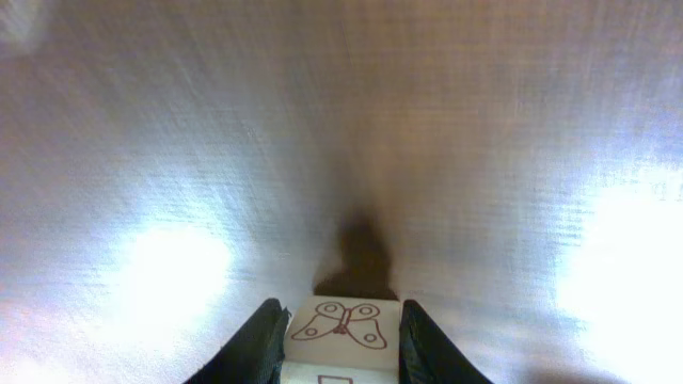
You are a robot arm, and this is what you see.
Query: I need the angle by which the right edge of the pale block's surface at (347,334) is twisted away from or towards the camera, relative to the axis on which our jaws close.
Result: 2 degrees towards.
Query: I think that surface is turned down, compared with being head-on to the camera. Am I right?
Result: No.
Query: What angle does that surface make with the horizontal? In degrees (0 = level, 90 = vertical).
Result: 81 degrees.
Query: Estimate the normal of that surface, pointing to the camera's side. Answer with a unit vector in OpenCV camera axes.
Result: x=-0.03, y=-0.96, z=-0.29
